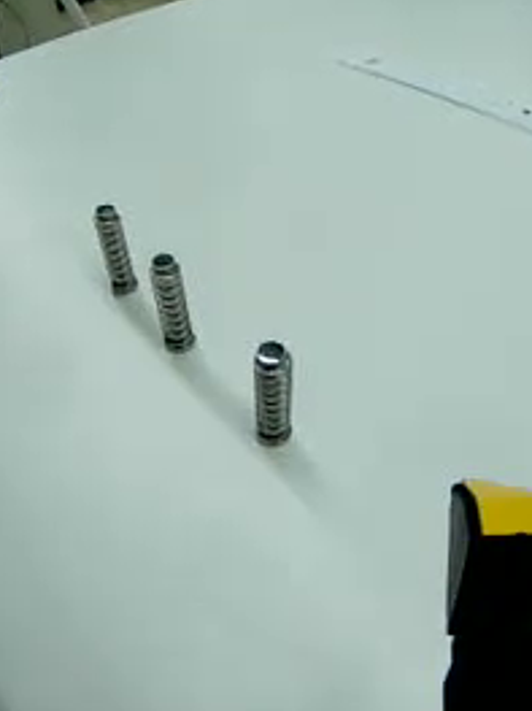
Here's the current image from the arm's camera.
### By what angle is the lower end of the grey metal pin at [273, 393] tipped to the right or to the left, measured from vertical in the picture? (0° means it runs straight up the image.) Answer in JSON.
{"direction": "right", "degrees": 2}

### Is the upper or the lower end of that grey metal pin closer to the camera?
upper

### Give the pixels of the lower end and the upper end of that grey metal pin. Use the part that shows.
[274, 444] and [271, 341]

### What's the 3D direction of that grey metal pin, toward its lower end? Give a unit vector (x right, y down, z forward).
[0.04, 0.67, 0.74]

